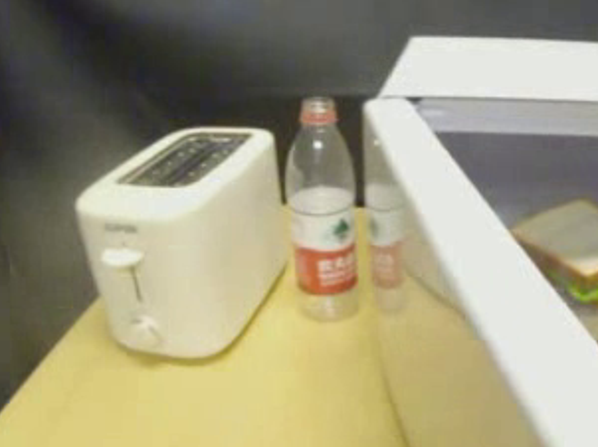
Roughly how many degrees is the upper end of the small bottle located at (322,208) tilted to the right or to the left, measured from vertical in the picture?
4° to the left.
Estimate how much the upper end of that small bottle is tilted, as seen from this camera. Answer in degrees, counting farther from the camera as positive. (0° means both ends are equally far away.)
-14
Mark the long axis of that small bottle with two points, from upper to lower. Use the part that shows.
(317,97) and (331,319)
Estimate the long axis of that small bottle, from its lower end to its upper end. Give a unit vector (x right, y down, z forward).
[-0.07, -0.96, -0.26]
